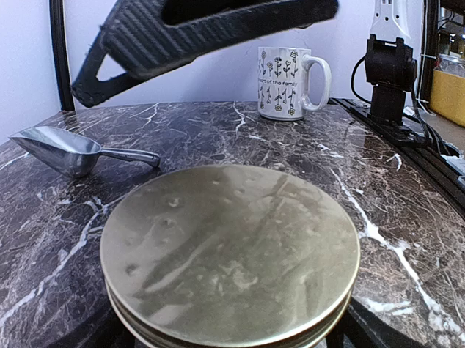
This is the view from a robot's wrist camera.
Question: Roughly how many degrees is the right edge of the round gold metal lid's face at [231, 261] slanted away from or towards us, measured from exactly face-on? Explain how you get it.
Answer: Normal (right, down, forward): [0.03, -0.85, -0.53]
Result: 2 degrees away

